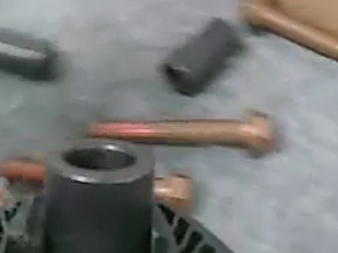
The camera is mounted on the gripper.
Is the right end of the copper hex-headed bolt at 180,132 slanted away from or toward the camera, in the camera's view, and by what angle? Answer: toward the camera by 1°
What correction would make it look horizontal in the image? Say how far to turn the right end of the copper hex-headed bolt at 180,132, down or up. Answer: turn it up by 1°
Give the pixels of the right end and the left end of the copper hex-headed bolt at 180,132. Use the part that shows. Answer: 275,133 and 88,131
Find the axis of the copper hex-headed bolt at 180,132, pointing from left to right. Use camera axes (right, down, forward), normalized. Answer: x=1.00, y=0.01, z=-0.04
